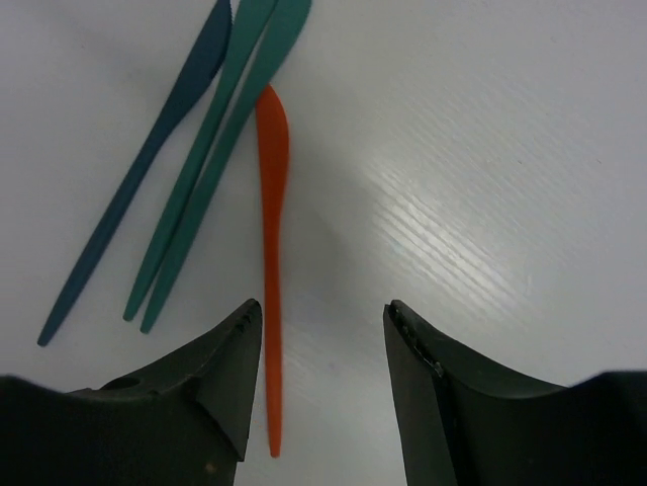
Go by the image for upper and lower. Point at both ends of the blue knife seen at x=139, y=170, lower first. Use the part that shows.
x=39, y=345 and x=235, y=5
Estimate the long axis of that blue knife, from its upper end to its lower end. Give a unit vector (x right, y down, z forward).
x=-0.56, y=0.81, z=0.16
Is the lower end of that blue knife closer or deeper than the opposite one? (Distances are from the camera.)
deeper
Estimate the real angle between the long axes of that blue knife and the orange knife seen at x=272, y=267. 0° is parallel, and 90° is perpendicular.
33°
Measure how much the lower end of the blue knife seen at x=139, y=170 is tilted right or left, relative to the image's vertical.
left by 30°
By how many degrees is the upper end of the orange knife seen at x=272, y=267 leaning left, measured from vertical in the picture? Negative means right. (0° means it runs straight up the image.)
1
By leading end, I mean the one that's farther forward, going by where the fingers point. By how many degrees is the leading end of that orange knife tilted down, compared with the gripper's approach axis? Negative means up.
-53
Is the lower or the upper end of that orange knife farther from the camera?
lower
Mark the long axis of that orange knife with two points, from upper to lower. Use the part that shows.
x=271, y=85 and x=275, y=457
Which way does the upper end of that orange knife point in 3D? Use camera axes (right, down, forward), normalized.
x=0.02, y=-0.98, z=-0.19
